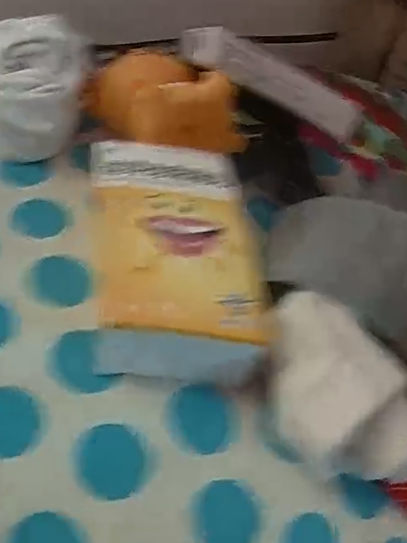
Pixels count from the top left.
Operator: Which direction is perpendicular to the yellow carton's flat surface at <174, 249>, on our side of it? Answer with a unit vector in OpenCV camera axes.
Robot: [0.23, -0.62, -0.75]
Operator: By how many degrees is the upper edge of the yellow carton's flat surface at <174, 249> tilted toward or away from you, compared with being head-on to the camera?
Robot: 41° away.
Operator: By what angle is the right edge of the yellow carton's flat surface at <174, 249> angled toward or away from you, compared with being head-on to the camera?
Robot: 13° away.
